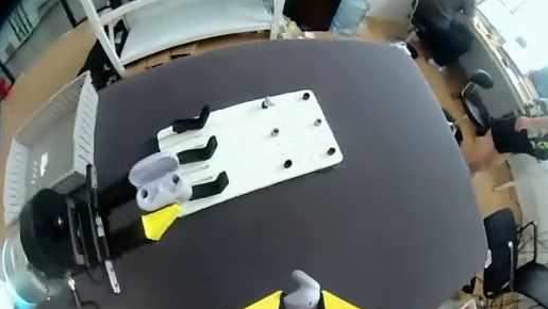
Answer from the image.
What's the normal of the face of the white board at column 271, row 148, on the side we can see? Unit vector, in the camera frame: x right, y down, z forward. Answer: x=0.10, y=-0.39, z=-0.92
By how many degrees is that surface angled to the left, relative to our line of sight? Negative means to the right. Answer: -6
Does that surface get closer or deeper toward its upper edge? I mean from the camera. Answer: deeper
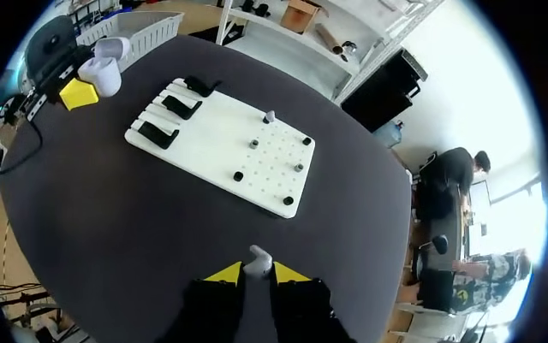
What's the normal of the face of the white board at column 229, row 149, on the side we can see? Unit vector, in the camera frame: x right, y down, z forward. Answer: x=0.36, y=-0.37, z=-0.85
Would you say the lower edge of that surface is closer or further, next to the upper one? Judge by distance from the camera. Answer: closer
